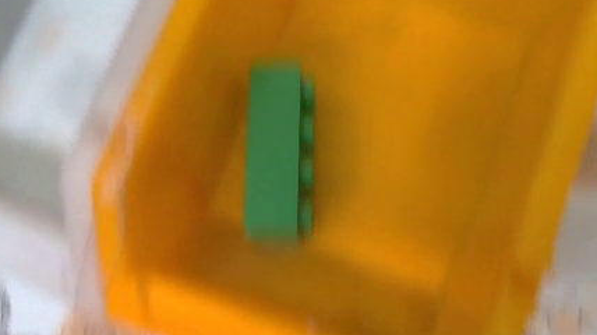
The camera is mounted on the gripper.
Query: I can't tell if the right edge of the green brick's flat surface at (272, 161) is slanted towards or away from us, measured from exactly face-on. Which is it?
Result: Towards us
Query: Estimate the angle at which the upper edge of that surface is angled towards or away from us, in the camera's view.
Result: Away from us by 16 degrees
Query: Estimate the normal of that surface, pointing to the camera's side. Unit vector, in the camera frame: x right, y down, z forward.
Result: (-0.13, -0.26, -0.96)
